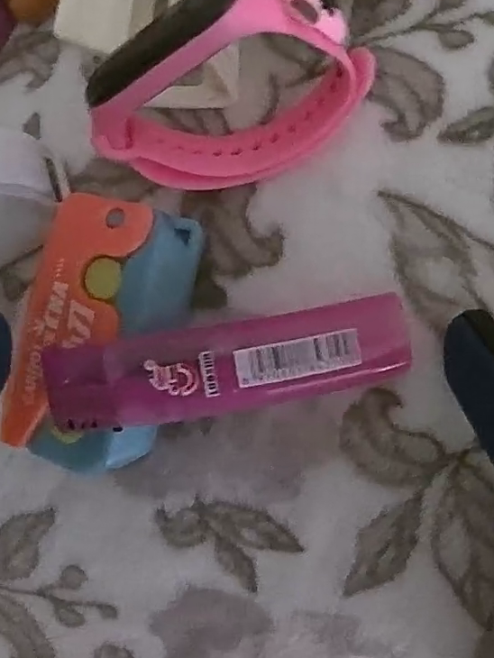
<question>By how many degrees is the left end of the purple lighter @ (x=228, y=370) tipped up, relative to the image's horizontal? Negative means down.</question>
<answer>-11</answer>
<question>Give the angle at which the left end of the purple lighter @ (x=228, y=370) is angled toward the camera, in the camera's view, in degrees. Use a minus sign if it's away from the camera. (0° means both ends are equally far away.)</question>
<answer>0</answer>
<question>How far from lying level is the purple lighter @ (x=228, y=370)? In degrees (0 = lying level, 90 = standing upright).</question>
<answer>18 degrees</answer>
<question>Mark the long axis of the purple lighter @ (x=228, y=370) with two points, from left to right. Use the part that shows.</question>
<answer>(x=47, y=397) and (x=406, y=327)</answer>
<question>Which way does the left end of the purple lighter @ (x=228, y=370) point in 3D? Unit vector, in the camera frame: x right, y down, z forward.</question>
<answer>x=-0.98, y=0.20, z=-0.04</answer>
